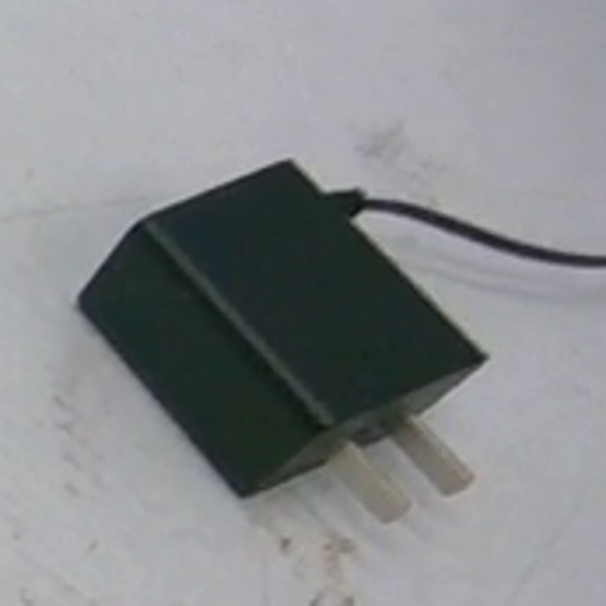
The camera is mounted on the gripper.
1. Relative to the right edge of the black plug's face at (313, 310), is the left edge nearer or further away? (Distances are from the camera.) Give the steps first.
Normal (right, down, forward): x=0.45, y=-0.55, z=-0.71
Result: nearer
